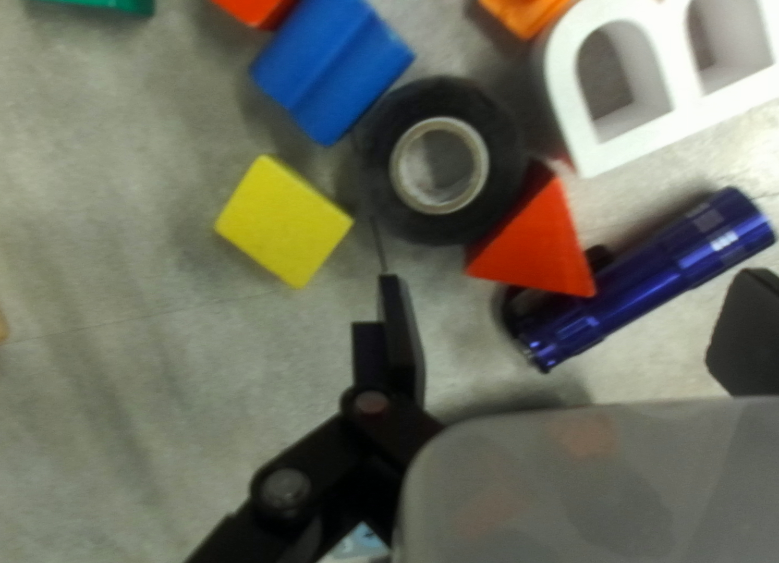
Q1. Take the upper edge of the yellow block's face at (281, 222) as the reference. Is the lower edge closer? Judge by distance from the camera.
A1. no

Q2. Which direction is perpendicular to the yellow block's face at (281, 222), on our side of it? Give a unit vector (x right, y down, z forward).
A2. (-0.08, 0.37, -0.92)

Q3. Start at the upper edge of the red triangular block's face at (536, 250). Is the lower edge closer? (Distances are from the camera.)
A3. no

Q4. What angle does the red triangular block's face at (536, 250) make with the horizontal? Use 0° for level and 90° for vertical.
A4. 1°

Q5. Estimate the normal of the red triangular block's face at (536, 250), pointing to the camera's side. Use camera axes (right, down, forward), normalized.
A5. (-0.09, 0.37, -0.92)

